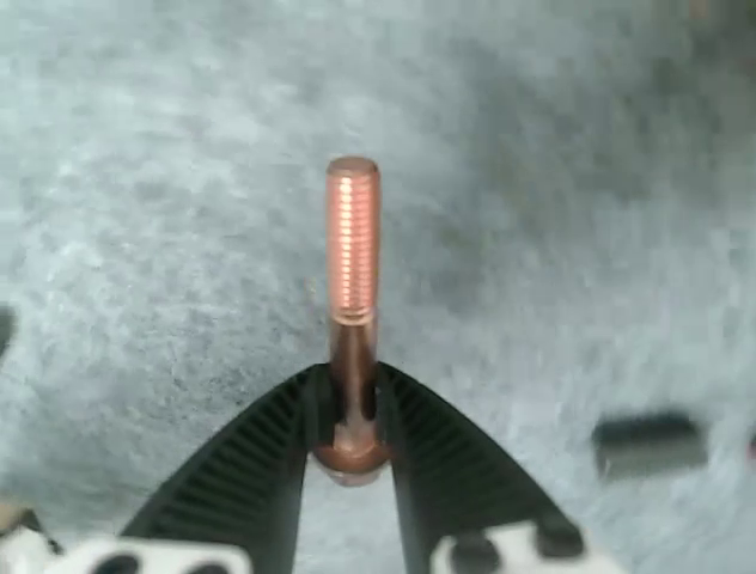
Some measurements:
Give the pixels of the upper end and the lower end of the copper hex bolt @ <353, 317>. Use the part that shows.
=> <352, 157> and <354, 484>
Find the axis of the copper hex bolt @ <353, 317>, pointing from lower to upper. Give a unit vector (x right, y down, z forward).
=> [0.01, -0.91, -0.41]
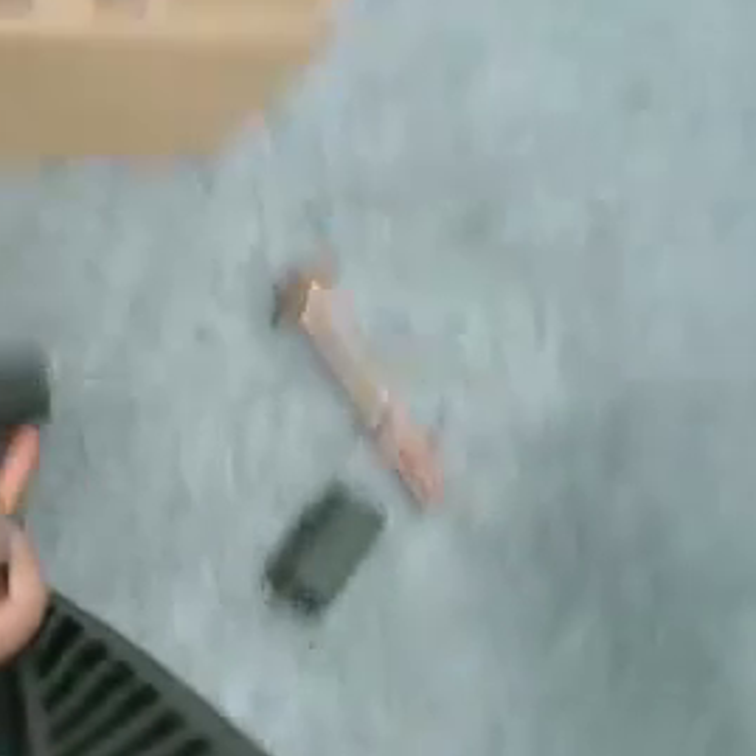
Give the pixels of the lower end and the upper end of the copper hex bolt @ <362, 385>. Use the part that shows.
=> <441, 499> and <287, 276>
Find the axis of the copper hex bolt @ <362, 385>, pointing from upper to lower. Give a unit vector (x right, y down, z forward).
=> [0.55, 0.83, 0.13]
